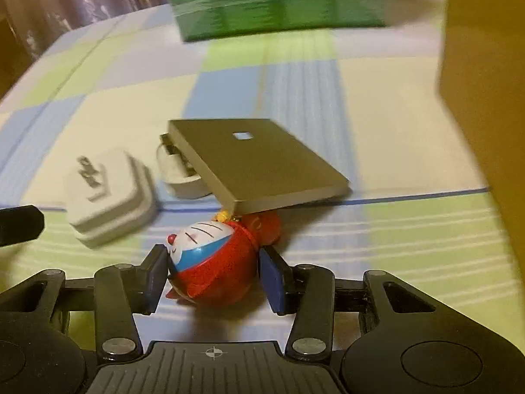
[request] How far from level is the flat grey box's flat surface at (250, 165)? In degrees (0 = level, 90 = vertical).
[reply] 30°.
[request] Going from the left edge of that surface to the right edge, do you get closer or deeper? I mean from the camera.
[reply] Deeper.
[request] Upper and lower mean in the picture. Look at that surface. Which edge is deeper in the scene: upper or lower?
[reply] Upper.
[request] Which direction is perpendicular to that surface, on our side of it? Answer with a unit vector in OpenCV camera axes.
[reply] x=0.26, y=-0.81, z=-0.53
